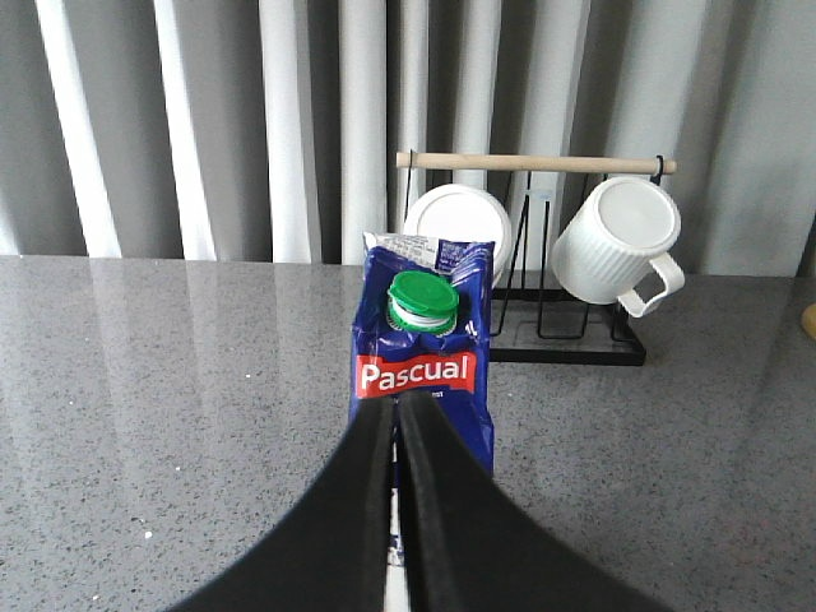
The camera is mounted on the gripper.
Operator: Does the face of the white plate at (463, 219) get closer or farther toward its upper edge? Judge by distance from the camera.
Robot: Farther.
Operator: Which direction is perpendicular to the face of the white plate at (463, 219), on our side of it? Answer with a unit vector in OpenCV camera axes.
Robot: (-0.07, -0.11, -0.99)
